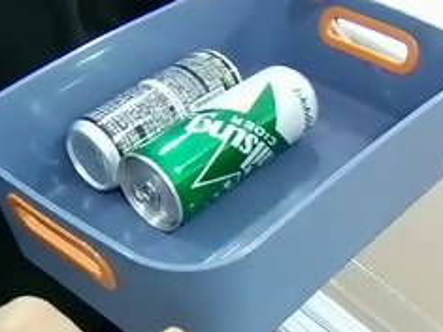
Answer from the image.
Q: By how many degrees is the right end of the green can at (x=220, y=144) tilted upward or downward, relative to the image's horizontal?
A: 36° up.
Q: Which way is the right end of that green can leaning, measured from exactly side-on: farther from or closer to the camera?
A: Farther.
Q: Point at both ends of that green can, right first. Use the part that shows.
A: (x=309, y=83) and (x=134, y=208)
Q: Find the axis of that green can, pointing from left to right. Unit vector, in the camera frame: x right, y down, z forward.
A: [0.69, -0.52, 0.51]
